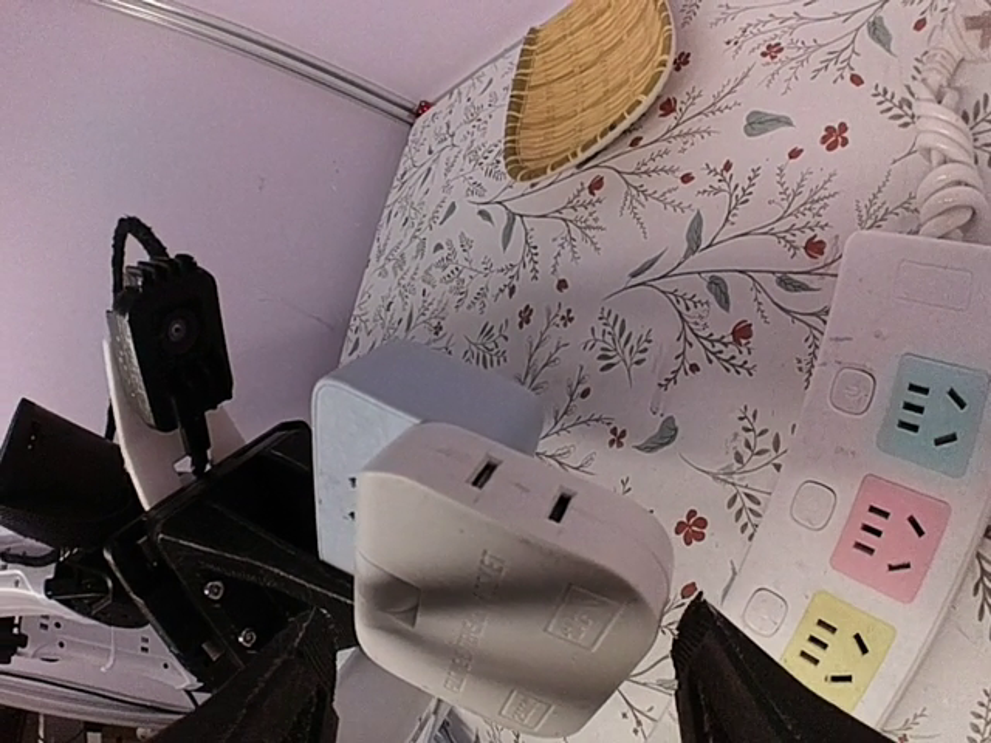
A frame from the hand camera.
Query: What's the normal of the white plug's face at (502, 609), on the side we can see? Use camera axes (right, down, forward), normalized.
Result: (-0.31, 0.36, -0.88)
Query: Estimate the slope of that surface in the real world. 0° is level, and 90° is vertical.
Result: 49 degrees
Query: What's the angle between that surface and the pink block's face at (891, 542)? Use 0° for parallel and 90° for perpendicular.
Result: 50 degrees
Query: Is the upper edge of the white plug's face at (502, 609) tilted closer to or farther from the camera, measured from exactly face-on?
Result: closer to the camera
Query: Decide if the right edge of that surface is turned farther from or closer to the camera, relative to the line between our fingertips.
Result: closer to the camera
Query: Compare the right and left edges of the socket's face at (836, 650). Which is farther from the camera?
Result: the left edge
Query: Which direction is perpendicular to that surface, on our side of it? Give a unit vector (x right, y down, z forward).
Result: (-0.80, -0.25, -0.54)
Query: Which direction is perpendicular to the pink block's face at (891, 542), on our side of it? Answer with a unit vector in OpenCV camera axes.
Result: (-0.81, -0.24, -0.54)
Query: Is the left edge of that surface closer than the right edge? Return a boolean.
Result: false
